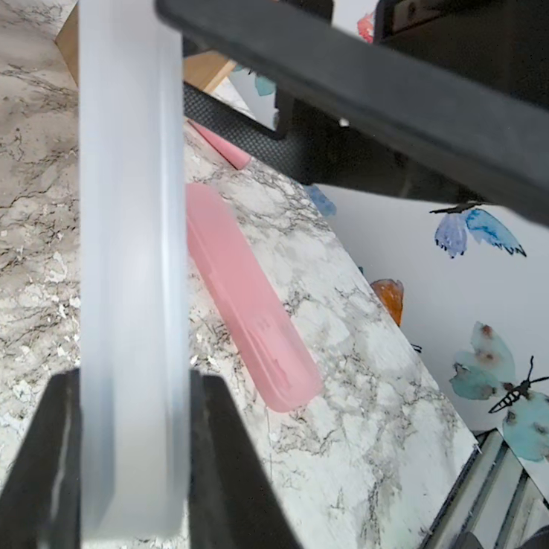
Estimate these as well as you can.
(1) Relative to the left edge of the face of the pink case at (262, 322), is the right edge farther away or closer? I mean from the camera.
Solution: farther away
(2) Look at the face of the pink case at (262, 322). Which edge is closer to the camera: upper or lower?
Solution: lower
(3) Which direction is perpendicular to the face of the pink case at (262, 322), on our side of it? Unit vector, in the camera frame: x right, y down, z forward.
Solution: [0.69, -0.51, -0.51]
